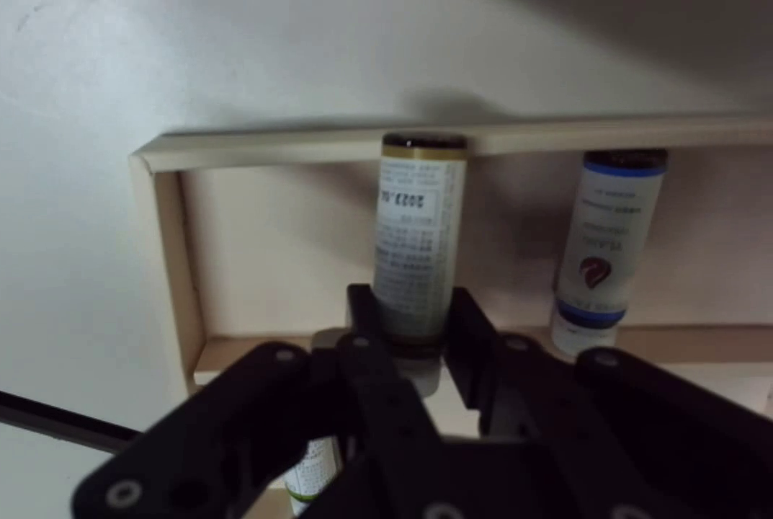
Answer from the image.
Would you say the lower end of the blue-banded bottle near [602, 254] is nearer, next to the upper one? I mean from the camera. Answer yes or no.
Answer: No.
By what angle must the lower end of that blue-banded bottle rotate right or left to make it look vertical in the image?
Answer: Turn it 15° right.
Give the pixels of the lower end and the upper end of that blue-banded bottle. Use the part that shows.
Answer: [574, 357] and [631, 145]
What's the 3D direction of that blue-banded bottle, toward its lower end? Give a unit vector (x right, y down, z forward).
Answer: [-0.05, 0.89, 0.45]
